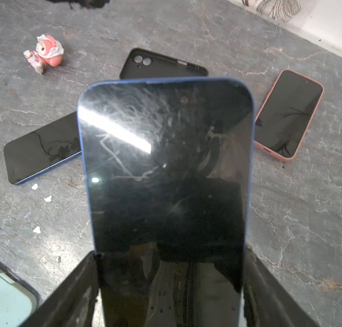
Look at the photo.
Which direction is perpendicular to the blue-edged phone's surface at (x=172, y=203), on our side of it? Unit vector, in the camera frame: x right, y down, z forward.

[-0.01, 0.22, -0.98]

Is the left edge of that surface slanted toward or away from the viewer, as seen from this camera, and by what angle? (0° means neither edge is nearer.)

0°.

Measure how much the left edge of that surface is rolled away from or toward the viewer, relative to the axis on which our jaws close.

Away by 2°.

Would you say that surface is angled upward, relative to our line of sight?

No.

